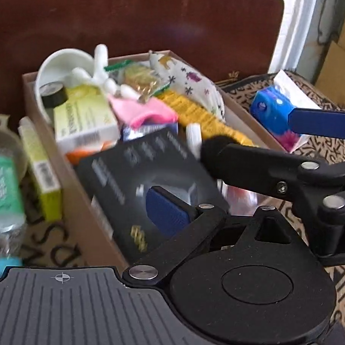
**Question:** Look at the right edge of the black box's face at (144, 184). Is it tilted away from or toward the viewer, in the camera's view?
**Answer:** away

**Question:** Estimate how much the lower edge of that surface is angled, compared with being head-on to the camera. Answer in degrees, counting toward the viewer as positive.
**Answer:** 29

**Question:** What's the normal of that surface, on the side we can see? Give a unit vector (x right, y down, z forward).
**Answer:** x=0.31, y=-0.51, z=-0.80

